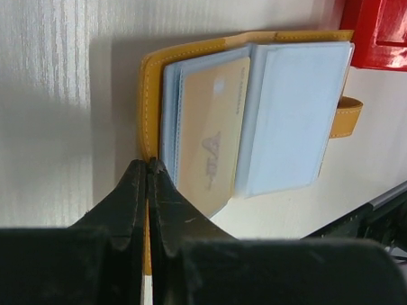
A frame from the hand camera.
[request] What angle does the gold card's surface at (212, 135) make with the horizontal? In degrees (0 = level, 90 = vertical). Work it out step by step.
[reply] Normal (right, down, forward): x=0.78, y=0.35, z=-0.52
Up: x=0.66, y=0.42, z=-0.62
Result: 10°
